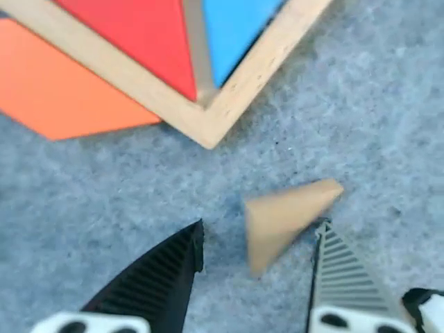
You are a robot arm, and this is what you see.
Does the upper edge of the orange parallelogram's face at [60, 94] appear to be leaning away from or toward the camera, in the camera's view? toward the camera
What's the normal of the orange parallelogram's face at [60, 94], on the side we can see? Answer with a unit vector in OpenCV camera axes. (0.03, 0.43, -0.90)
